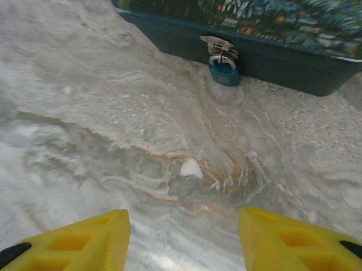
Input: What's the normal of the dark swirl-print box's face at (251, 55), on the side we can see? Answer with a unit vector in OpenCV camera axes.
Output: x=-0.35, y=0.93, z=0.09
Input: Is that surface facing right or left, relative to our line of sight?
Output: Left.
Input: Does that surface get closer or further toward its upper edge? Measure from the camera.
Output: Closer.
